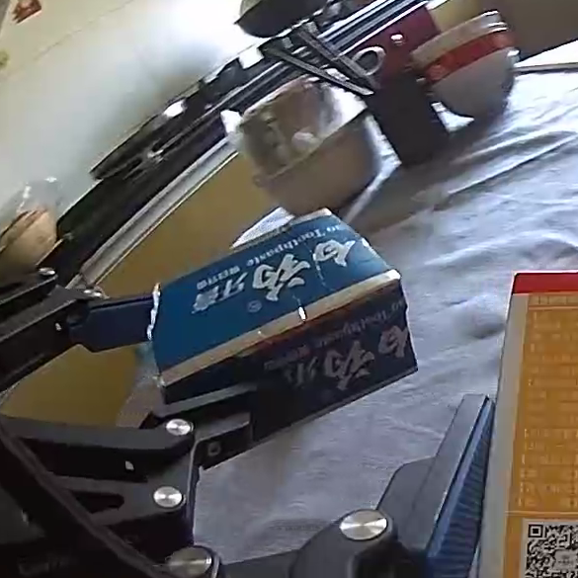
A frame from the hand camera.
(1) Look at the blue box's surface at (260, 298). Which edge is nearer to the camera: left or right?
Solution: Right
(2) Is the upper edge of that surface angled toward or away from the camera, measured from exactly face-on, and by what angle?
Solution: Away by 47°
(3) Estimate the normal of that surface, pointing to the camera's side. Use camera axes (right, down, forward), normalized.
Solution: (-0.27, -0.71, -0.65)
